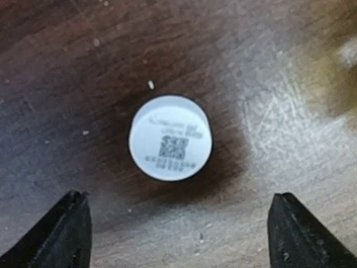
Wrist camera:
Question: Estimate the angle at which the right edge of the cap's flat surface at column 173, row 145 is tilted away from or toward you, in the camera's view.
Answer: 3° away

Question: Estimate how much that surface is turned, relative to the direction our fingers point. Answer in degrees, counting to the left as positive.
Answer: -4

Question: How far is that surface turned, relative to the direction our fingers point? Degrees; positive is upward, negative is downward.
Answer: 18

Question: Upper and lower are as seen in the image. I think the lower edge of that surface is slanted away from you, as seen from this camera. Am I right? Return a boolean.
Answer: true

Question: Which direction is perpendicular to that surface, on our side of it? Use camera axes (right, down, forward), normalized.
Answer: [0.05, 0.39, -0.92]

